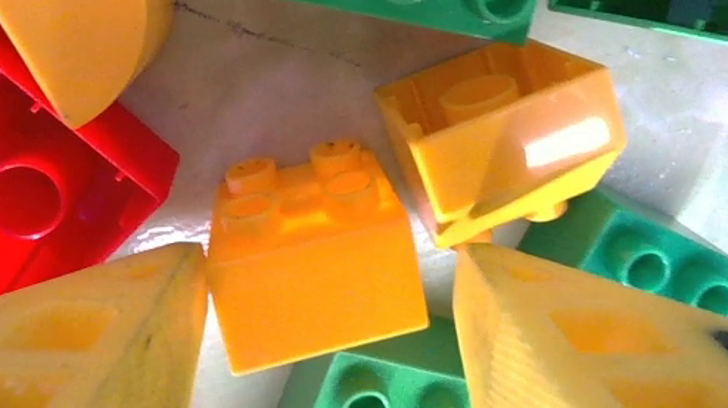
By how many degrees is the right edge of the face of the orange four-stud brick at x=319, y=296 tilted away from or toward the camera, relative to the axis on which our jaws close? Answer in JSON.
{"direction": "away", "degrees": 6}
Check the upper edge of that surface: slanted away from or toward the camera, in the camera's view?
Toward.
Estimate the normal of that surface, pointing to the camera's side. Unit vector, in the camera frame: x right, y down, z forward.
(0.16, 0.39, -0.91)
